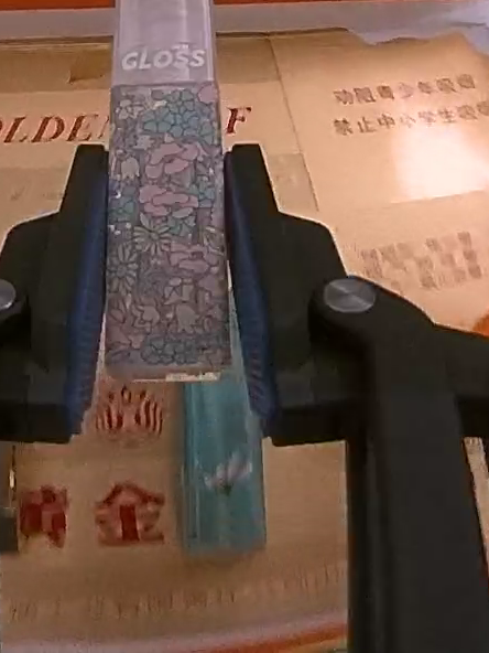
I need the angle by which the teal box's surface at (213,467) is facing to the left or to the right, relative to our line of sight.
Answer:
to the right by 14 deg
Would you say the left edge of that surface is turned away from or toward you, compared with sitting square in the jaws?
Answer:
toward me
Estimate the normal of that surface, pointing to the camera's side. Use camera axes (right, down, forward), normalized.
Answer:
x=0.27, y=-0.17, z=-0.95
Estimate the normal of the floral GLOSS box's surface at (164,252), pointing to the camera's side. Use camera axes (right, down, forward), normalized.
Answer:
x=0.11, y=-0.12, z=-0.99
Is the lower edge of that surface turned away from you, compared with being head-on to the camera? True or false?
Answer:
false
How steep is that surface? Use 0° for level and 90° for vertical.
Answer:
9 deg
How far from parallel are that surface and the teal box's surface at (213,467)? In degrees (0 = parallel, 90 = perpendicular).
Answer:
10 deg
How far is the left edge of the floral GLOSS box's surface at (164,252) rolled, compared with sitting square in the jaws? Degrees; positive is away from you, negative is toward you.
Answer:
0
